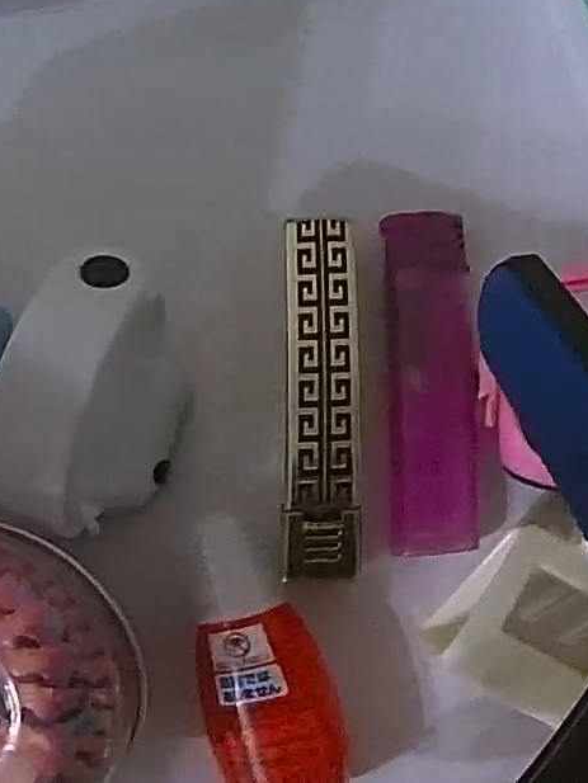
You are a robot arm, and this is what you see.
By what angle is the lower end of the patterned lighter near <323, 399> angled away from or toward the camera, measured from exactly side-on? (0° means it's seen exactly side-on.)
Toward the camera by 7 deg.
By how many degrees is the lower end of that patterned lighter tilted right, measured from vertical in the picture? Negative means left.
2
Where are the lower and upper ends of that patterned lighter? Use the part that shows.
<325, 579> and <315, 217>
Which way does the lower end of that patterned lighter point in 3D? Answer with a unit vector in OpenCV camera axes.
x=0.04, y=0.99, z=-0.13
